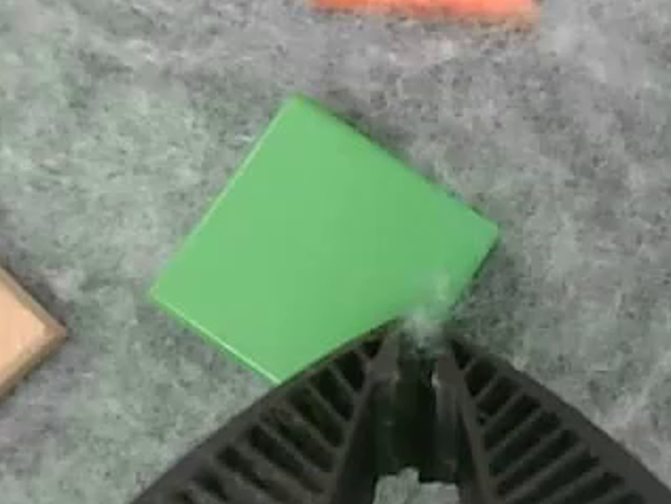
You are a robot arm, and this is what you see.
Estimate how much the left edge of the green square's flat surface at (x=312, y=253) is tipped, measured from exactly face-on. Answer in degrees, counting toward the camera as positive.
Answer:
-4
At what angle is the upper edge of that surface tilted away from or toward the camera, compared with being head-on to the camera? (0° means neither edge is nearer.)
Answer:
5° away.
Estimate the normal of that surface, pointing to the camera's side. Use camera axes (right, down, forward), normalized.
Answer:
x=-0.05, y=-0.09, z=-0.99
